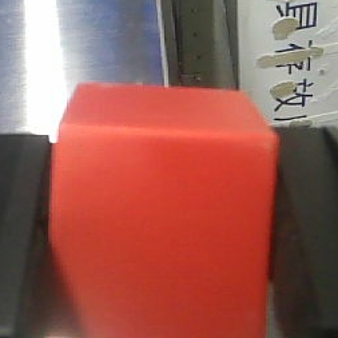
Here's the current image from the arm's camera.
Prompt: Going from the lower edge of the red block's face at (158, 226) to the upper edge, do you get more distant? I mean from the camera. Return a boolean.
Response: False

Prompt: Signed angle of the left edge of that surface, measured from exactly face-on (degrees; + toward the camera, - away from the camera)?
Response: 5

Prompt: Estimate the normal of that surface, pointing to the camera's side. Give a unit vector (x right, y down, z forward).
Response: x=0.10, y=0.29, z=-0.95

